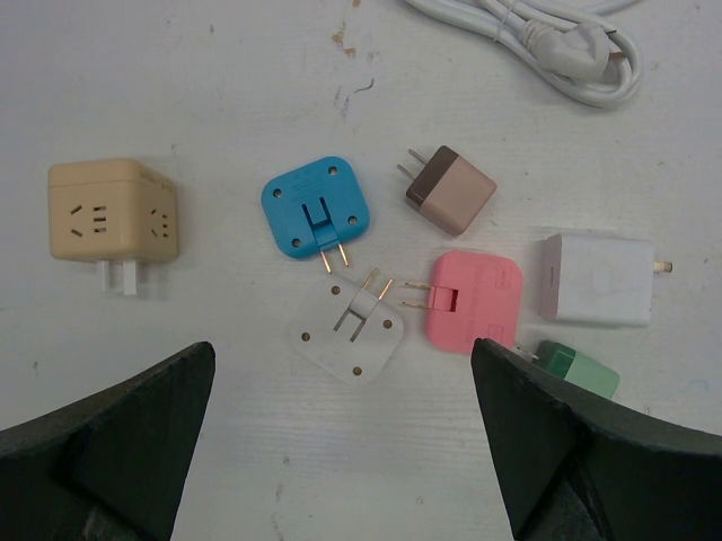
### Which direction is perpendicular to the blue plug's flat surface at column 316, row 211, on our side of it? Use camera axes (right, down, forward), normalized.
x=-0.07, y=-0.04, z=-1.00

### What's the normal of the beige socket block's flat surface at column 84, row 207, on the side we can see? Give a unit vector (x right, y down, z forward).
x=-0.04, y=-0.04, z=-1.00

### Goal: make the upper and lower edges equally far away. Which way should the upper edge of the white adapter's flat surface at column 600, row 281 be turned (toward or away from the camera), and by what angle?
turn it 3° toward the camera

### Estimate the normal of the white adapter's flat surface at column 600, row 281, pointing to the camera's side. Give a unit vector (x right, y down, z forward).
x=-0.08, y=-0.07, z=-0.99

